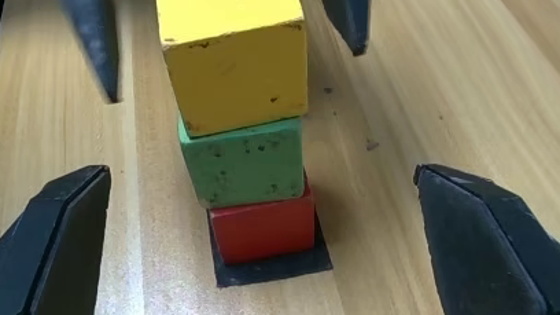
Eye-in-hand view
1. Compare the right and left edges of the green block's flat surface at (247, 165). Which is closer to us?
The left edge
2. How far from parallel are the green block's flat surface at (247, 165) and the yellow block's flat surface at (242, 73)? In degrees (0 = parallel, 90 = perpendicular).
2°
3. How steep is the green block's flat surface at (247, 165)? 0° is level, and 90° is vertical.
90°
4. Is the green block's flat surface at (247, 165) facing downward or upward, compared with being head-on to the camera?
Downward
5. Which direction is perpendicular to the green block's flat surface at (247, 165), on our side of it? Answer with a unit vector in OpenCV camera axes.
(0.17, 0.77, -0.62)
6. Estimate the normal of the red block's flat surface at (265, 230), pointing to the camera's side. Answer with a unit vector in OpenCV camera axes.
(0.25, 0.72, -0.65)
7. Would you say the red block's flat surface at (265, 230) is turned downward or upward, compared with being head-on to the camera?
Downward
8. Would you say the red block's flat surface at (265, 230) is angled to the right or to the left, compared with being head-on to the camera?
To the right
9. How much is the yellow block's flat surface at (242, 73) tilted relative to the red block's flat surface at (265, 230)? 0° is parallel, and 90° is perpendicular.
4°
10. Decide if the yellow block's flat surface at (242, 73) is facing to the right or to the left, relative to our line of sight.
To the right
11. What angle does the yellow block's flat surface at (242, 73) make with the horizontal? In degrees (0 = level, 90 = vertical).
89°
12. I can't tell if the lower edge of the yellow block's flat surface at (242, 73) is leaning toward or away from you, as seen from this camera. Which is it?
Away from me
